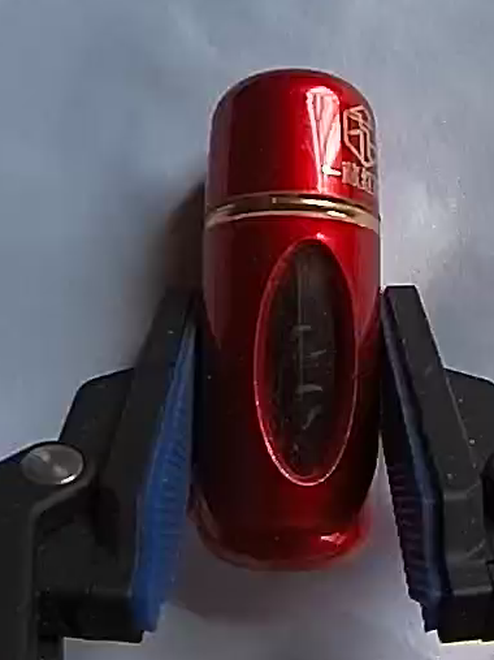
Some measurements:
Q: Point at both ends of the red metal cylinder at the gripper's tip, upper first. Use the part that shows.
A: [298, 69] and [275, 567]
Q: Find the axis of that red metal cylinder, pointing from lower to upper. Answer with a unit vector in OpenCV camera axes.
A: (0.06, -0.99, 0.10)
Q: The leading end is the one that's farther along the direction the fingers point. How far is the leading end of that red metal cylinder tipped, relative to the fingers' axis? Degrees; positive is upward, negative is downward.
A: 53
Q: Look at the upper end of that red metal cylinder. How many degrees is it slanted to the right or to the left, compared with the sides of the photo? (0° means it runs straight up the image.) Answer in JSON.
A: {"direction": "right", "degrees": 3}
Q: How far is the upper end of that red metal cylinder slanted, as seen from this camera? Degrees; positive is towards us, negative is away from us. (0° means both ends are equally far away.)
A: -7
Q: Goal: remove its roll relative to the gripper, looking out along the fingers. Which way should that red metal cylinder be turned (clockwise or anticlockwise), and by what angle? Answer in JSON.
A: {"turn": "anticlockwise", "degrees": 3}
